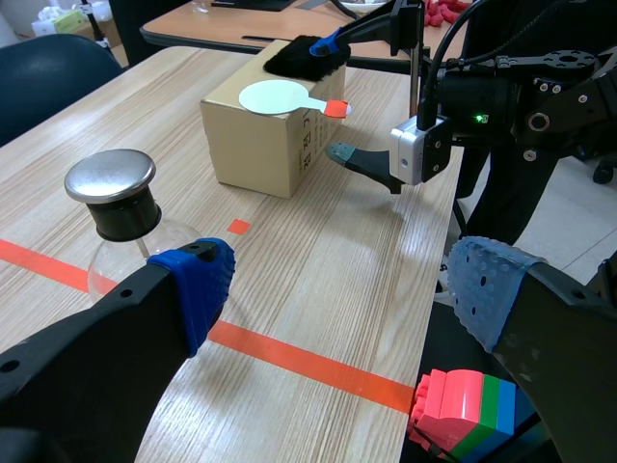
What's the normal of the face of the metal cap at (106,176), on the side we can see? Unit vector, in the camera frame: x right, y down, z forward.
(0.02, -0.70, -0.72)
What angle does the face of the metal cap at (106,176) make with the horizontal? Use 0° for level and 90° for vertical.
3°
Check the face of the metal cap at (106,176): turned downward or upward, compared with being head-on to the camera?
upward
